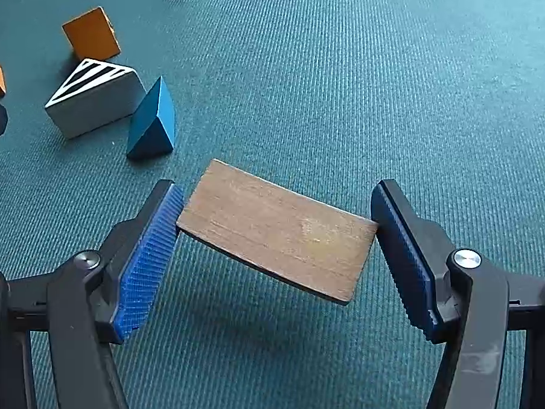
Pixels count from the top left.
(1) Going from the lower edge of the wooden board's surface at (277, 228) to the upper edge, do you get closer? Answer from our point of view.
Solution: No
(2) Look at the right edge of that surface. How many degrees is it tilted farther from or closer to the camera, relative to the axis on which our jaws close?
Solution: Closer by 5°
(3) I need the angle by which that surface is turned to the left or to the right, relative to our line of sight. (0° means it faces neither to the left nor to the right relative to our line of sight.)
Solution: Left by 6°
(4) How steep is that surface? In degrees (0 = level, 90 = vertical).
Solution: 6°
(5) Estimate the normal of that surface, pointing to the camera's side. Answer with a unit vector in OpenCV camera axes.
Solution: (-0.11, -0.33, -0.94)
